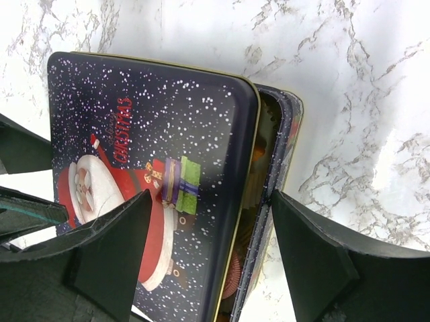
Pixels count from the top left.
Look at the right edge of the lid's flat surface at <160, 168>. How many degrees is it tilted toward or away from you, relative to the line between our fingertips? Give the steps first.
Normal (right, down, forward): [-0.52, 0.17, -0.84]
Line between the fingertips: [1.00, -0.01, 0.01]
Result: toward me by 32 degrees

